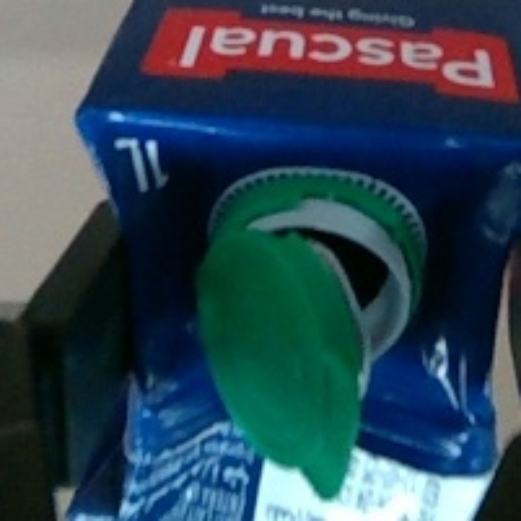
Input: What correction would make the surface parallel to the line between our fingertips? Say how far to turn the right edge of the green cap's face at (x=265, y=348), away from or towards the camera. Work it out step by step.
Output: Normal (right, down, forward): x=-0.67, y=0.20, z=-0.72
Line between the fingertips: x=0.99, y=0.00, z=-0.13
Result: turn it away from the camera by 35°
